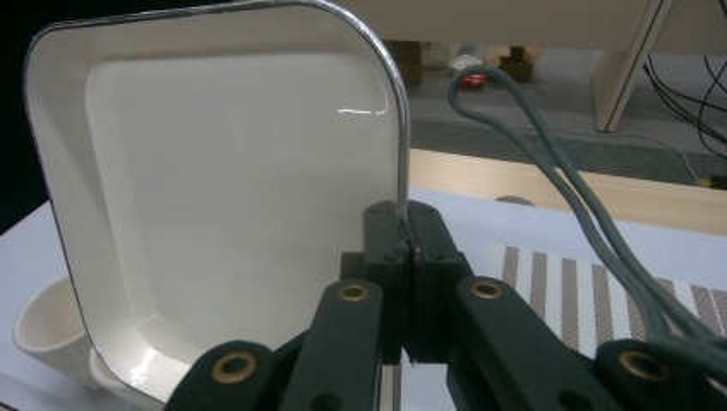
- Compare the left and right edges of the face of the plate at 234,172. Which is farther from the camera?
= Left
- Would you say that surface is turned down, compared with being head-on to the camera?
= Yep
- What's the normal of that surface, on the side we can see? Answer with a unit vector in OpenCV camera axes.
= x=-0.27, y=0.20, z=-0.94
